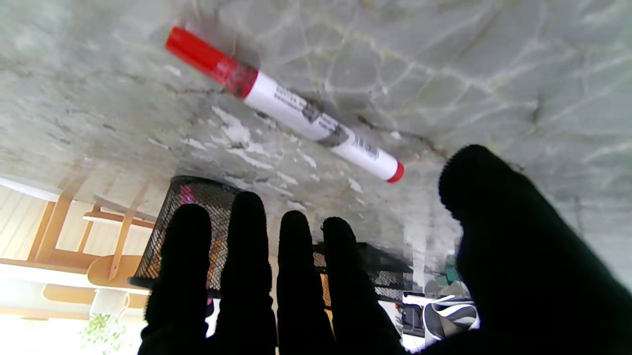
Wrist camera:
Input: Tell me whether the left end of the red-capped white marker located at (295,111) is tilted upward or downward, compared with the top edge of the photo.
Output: up
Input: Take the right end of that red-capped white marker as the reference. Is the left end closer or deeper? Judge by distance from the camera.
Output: closer
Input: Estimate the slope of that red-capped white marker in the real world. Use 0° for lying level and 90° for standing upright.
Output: 2°
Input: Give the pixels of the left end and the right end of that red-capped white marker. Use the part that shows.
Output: (170,32) and (400,179)
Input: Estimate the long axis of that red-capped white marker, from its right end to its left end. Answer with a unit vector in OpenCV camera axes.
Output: x=-0.77, y=-0.40, z=-0.50
